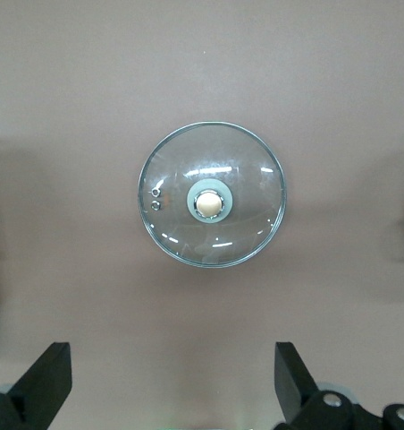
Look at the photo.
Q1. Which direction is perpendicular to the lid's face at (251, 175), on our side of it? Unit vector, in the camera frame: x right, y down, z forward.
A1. x=-0.03, y=0.22, z=-0.97

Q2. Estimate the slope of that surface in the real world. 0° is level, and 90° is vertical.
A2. 1°

